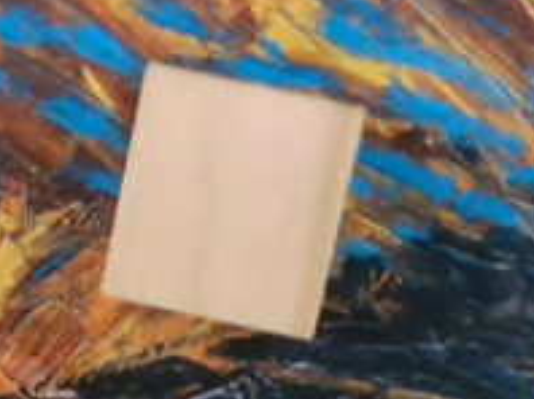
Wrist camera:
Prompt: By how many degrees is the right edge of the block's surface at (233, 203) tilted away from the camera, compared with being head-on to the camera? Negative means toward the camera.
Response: 3

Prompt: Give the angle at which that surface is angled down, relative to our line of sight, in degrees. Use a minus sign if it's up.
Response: -4

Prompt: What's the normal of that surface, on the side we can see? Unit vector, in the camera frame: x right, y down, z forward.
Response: (0.08, -0.07, -0.99)

